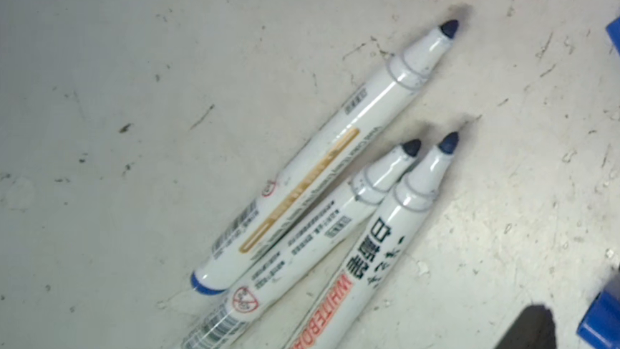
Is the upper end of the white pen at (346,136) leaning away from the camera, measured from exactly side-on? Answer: No
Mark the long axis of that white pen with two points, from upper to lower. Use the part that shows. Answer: (458,22) and (196,289)
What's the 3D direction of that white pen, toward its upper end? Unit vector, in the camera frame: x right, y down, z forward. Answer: [0.49, -0.57, -0.65]
